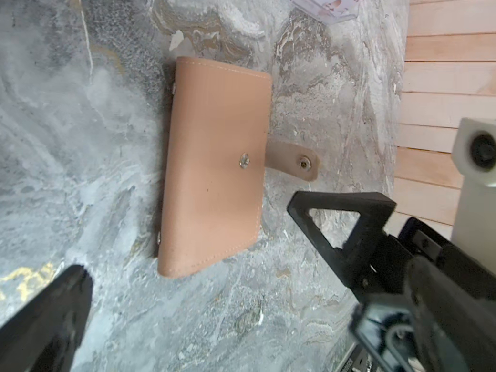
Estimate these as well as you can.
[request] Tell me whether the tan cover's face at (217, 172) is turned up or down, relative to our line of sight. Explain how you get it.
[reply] Normal (right, down, forward): [0.75, 0.25, -0.62]
Result: down
